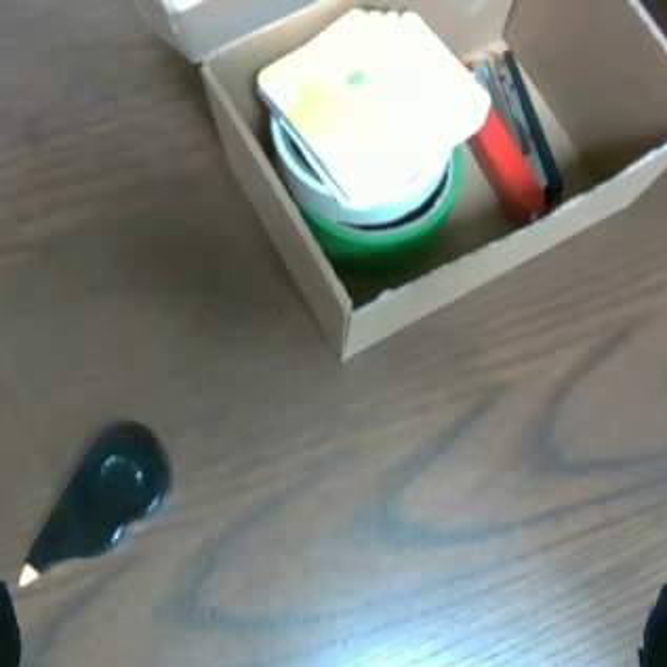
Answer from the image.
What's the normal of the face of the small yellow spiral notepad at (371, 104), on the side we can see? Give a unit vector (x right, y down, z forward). [-0.06, -0.29, -0.95]
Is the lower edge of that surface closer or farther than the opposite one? Closer
